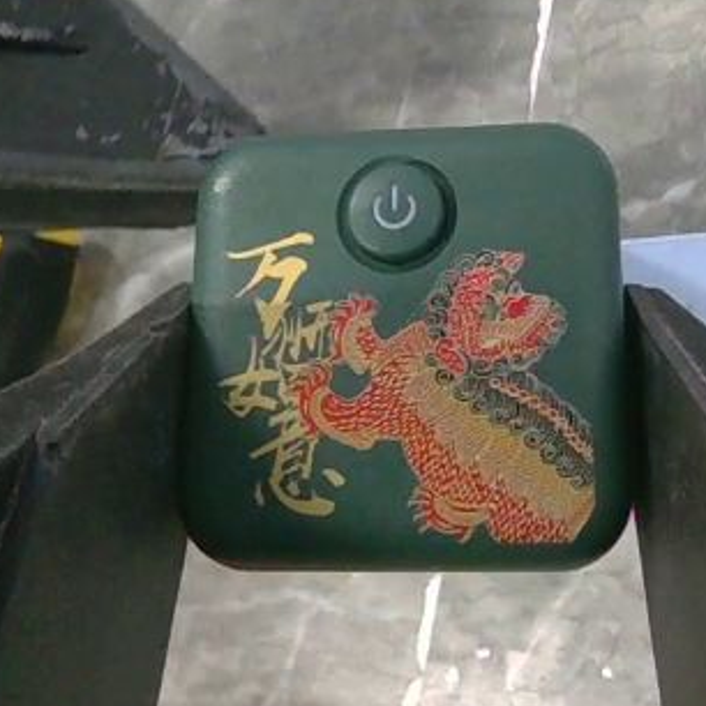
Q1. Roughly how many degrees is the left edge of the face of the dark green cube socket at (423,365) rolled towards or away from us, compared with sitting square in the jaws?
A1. 6° away

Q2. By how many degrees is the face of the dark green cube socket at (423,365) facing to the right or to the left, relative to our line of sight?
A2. 8° left

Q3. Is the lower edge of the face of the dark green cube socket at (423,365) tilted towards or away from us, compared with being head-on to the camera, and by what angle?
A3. 5° towards

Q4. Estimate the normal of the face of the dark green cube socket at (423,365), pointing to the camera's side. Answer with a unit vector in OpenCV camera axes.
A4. x=-0.21, y=-0.10, z=-0.97

